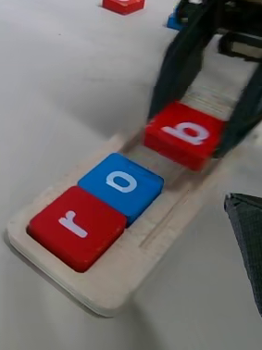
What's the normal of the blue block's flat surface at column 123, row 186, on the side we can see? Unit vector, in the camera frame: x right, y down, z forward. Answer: [0.14, -0.74, -0.66]
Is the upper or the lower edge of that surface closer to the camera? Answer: Lower
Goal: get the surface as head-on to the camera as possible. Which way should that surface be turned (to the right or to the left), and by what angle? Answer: Turn it left by 11 degrees
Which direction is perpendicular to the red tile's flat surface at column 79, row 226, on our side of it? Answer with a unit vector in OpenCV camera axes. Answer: [0.13, -0.71, -0.69]
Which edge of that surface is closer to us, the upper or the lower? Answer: Lower
